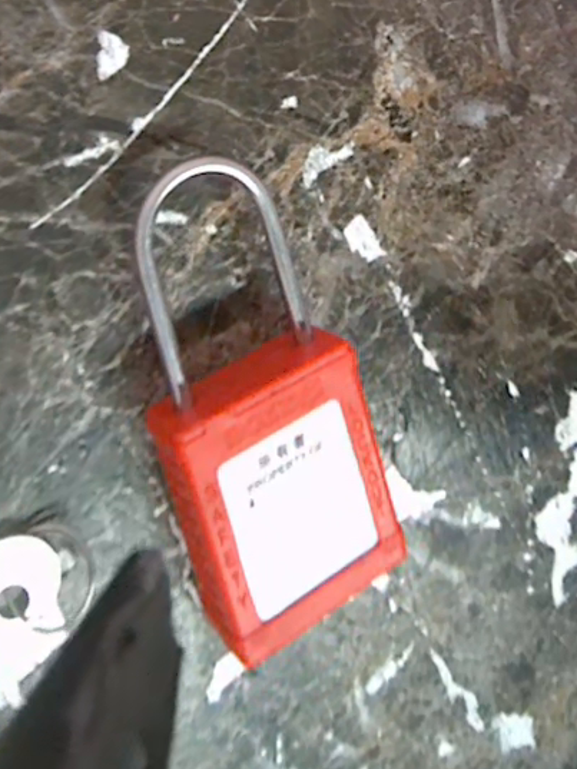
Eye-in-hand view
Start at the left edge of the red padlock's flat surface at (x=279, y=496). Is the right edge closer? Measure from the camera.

No

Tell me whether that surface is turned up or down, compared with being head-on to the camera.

Down

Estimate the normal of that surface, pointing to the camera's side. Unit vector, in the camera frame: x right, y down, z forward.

[0.43, 0.22, -0.88]

